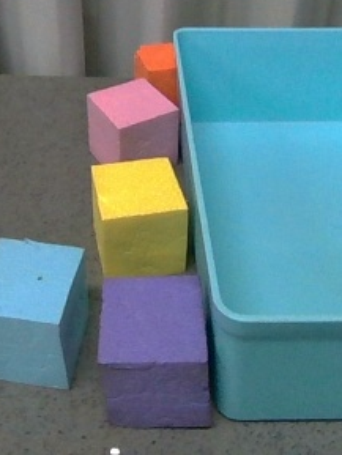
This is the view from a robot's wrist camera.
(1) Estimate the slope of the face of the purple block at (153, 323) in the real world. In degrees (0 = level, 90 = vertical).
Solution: 5°
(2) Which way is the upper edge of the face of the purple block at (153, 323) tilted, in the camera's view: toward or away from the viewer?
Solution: away
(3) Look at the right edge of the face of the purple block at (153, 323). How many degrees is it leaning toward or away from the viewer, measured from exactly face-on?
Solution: toward by 5°
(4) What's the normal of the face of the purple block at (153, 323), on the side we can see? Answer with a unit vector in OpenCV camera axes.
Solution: (-0.05, -0.75, -0.66)
